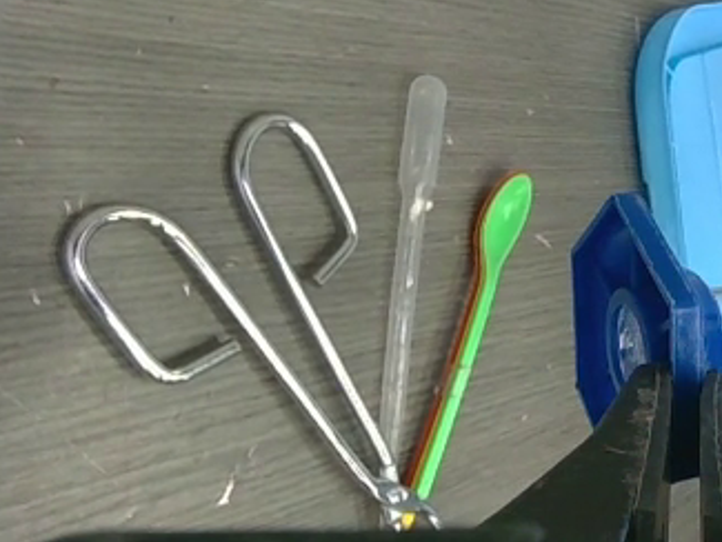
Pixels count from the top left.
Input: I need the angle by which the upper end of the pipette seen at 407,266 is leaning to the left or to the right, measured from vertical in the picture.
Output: 7° to the right.
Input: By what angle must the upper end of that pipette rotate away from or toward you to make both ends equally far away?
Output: Turn it 1° toward me.
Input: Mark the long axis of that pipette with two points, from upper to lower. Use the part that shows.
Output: 430,76 and 385,458
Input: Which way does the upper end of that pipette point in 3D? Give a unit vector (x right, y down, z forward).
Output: x=0.12, y=-0.99, z=0.00
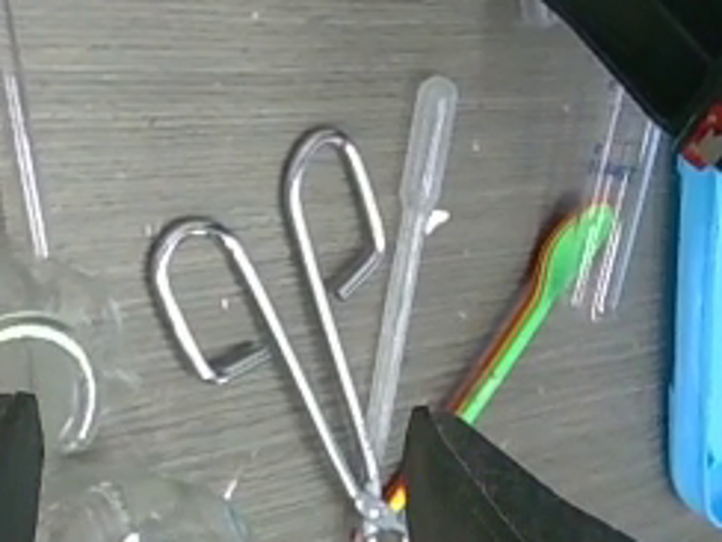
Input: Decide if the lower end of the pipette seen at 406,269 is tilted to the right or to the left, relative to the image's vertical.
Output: To the left.
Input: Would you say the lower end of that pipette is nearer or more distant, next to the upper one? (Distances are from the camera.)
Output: More distant.
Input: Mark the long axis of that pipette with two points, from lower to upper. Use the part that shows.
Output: 371,458 and 440,77
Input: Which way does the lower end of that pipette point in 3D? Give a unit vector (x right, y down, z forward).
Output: x=-0.17, y=0.97, z=0.16
